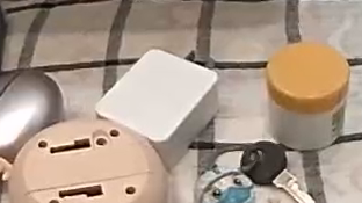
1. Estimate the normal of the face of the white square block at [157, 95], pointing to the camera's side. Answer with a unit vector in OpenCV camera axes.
(-0.09, -0.68, -0.73)
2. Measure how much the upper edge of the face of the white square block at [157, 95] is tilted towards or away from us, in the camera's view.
44 degrees away from us
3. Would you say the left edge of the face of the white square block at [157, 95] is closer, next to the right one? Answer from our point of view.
No
